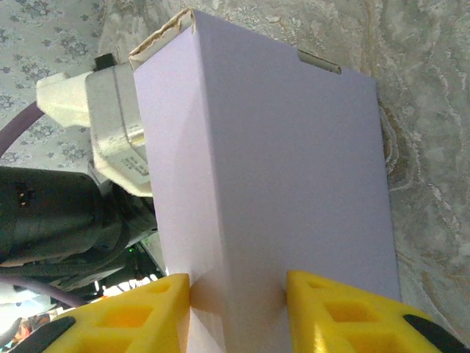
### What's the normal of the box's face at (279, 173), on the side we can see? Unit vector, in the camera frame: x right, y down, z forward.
x=0.71, y=-0.06, z=-0.71

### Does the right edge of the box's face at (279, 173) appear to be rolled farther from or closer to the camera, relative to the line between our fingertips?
farther from the camera

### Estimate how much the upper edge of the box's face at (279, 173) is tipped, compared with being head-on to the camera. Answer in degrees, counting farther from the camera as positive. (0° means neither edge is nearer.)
6

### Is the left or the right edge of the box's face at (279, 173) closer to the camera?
the left edge

